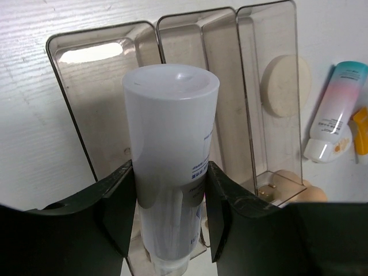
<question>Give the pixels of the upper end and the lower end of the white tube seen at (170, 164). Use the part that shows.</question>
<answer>(168, 64) and (171, 274)</answer>
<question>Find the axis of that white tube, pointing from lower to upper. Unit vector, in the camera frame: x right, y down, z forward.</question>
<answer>[0.02, -0.86, -0.51]</answer>
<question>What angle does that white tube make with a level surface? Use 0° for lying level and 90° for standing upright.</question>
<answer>15 degrees</answer>
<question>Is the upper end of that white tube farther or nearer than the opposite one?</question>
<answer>nearer</answer>
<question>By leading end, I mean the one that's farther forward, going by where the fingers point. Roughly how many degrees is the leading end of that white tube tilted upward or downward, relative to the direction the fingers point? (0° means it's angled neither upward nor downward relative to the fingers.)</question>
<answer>upward by 71 degrees</answer>
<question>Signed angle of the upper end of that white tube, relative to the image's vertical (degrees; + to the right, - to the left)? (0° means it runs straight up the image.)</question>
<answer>-1</answer>
